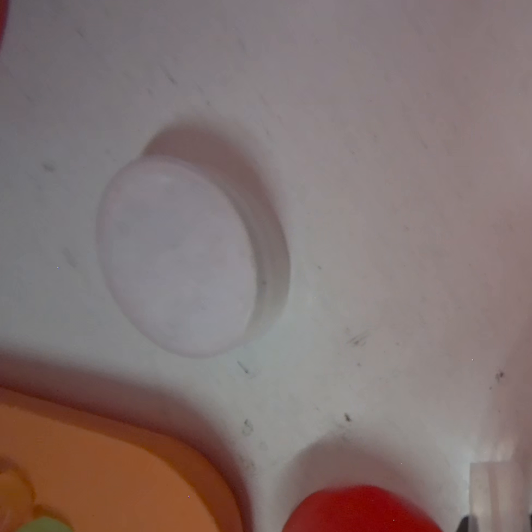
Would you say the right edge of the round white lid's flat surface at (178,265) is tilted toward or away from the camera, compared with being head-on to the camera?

toward the camera

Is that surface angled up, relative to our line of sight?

no

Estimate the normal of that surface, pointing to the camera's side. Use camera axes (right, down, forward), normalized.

x=-0.66, y=0.11, z=-0.74

